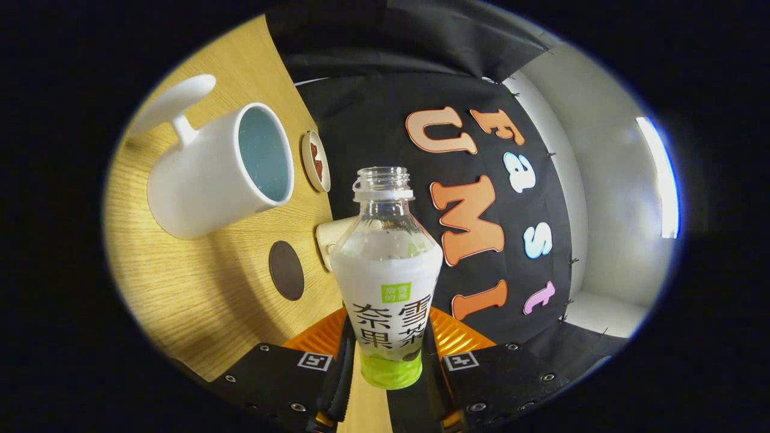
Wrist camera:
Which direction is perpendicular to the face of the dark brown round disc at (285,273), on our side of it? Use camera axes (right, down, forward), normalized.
[0.97, -0.25, 0.06]

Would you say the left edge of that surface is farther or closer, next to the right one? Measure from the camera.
closer

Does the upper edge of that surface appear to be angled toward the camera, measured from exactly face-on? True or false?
false

